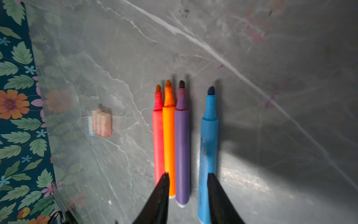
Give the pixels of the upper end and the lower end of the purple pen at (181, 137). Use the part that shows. (181, 80) and (182, 207)
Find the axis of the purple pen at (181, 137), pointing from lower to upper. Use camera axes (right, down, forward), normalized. x=0.00, y=-0.99, z=-0.16
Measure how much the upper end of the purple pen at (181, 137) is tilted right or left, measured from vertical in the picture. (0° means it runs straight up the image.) 0°
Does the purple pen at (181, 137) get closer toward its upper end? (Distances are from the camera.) yes
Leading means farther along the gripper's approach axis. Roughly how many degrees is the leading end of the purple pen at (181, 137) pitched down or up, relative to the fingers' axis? up by 71°
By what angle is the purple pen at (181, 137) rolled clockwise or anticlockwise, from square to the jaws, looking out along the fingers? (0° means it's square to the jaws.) 0°
